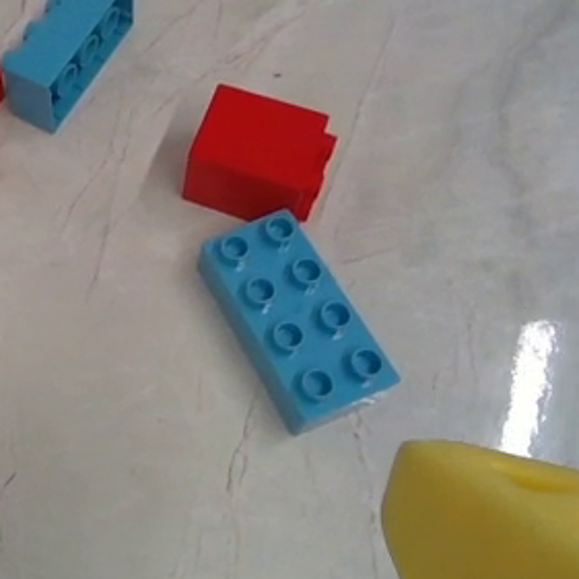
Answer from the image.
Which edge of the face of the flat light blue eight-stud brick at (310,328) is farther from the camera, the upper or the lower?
Upper.
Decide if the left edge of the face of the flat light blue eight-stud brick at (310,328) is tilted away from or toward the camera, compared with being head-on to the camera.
Toward.
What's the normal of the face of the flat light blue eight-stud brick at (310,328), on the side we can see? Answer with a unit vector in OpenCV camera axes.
[0.17, -0.38, -0.91]
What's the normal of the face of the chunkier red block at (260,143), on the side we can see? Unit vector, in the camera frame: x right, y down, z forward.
[0.20, -0.37, -0.91]
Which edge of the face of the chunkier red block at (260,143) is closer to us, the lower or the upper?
Lower.
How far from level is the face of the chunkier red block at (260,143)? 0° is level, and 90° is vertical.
1 degree.
